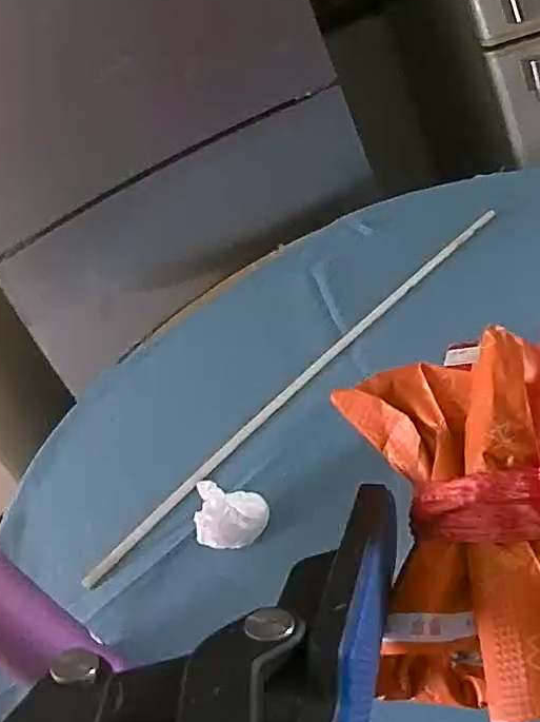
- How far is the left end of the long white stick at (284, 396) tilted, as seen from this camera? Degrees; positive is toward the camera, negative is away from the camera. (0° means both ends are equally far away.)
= 21
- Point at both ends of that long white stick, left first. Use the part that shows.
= (85, 586) and (494, 211)
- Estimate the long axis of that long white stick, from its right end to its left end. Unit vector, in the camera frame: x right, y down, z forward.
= (-0.72, 0.62, -0.31)
